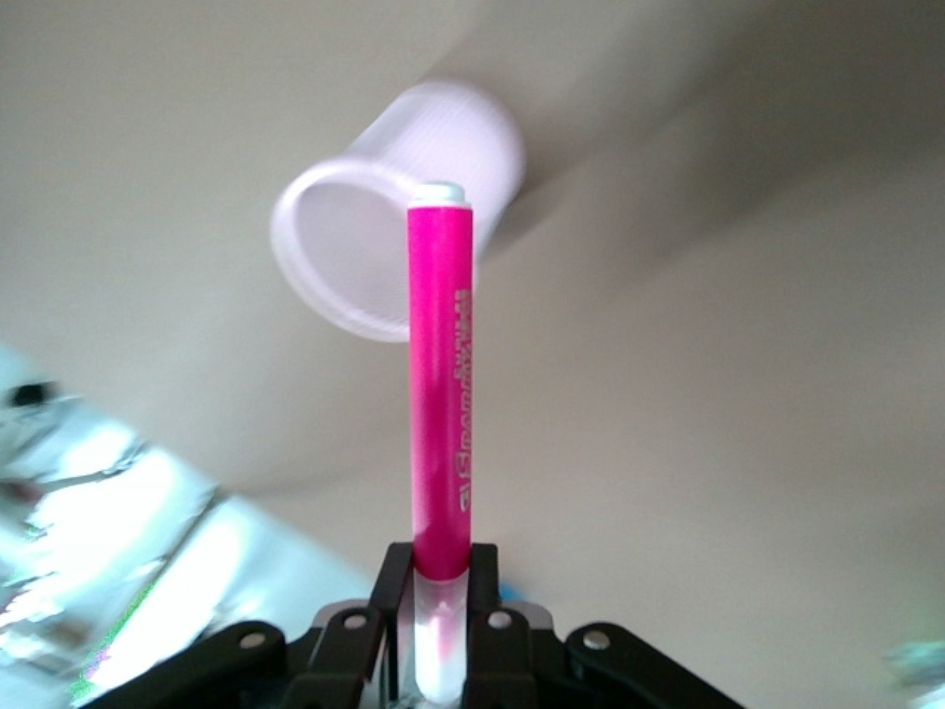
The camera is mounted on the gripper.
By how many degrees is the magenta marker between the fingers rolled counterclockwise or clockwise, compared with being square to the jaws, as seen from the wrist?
2 deg clockwise
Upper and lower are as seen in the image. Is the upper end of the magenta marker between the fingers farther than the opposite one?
No
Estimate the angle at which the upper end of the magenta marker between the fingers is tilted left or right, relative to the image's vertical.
0 deg
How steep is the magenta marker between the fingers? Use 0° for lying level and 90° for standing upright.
32 deg
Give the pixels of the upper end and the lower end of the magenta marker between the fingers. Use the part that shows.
<441, 183> and <438, 704>
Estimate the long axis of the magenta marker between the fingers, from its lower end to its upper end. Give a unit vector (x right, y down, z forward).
x=0.02, y=-0.97, z=-0.24
